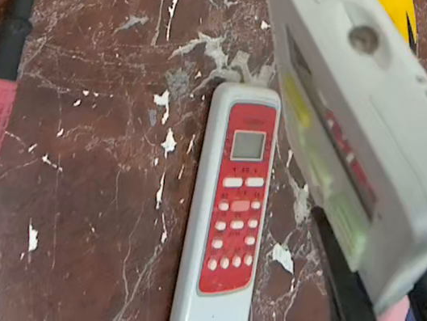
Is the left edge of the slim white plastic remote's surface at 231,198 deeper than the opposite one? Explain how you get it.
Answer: Normal (right, down, forward): (0.63, 0.28, -0.72)
Result: No
